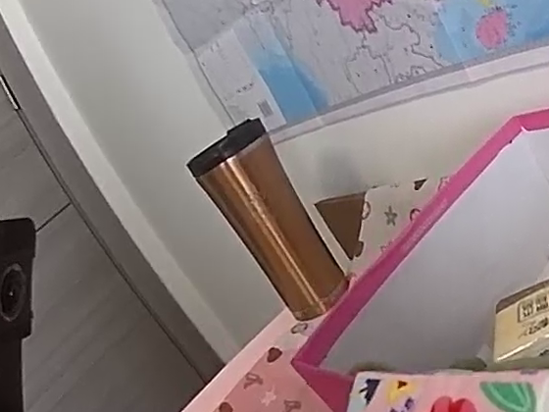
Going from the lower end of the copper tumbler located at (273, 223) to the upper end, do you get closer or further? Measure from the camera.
closer
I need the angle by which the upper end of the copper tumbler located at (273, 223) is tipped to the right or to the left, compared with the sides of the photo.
32° left
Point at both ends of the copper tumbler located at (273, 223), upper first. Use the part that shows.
(219, 136) and (329, 309)
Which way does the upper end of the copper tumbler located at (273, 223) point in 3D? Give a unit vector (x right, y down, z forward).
[-0.53, -0.82, -0.21]
